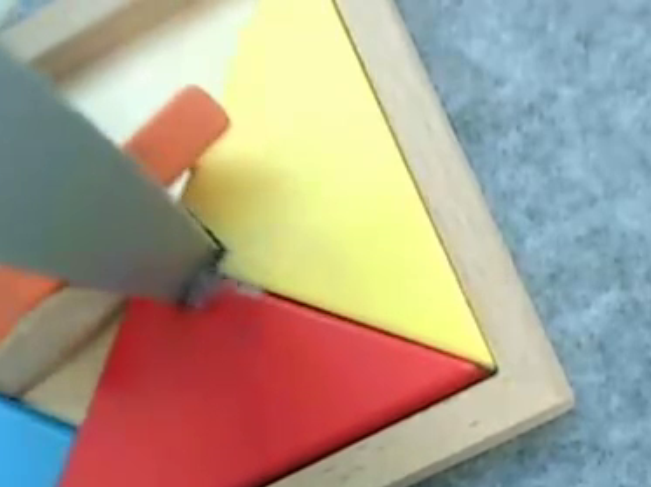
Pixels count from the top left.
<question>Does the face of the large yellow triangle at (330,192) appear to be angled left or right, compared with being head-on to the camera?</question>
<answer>left</answer>
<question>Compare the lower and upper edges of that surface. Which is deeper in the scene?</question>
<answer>upper</answer>
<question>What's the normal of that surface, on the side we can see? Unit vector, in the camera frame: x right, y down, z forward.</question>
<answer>x=-0.41, y=-0.33, z=-0.85</answer>
